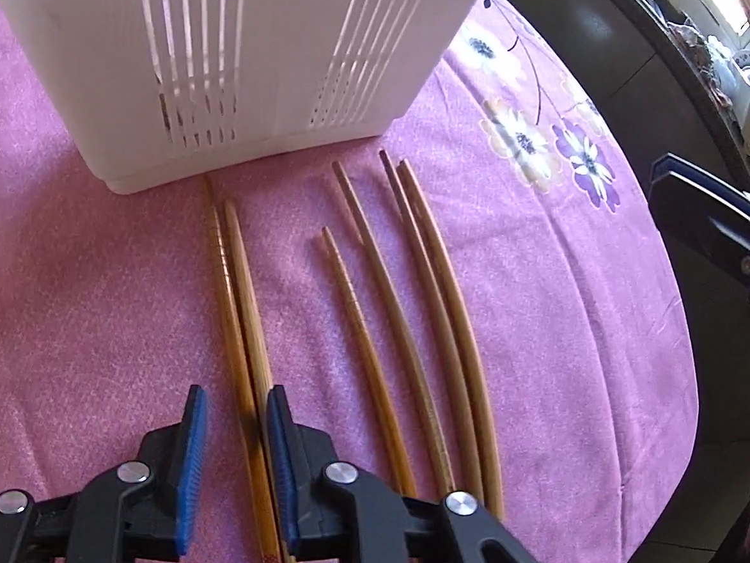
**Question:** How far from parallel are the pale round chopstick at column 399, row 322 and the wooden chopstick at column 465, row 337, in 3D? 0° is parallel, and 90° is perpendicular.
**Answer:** 4 degrees

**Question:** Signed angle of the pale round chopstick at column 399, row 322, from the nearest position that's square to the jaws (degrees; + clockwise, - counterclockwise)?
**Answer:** -19

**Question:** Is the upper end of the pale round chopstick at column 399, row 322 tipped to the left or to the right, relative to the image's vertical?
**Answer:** Left

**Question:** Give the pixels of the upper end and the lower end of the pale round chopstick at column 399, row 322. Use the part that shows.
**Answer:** column 334, row 163 and column 444, row 487

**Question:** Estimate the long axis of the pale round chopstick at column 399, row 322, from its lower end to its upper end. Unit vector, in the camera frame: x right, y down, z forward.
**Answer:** x=-0.35, y=-0.93, z=0.13

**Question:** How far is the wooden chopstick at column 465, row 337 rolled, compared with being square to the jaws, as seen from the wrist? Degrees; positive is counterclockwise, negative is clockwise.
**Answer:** 15

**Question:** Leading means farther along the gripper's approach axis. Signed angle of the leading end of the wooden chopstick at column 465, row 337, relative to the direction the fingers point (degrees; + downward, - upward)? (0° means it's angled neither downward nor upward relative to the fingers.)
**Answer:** -62

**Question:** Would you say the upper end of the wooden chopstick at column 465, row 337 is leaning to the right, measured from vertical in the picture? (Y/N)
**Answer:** N

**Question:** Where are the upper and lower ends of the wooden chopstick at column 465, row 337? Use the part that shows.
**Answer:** column 401, row 161 and column 496, row 521

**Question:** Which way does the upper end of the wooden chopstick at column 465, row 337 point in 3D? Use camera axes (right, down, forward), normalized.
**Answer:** x=-0.30, y=-0.94, z=0.16

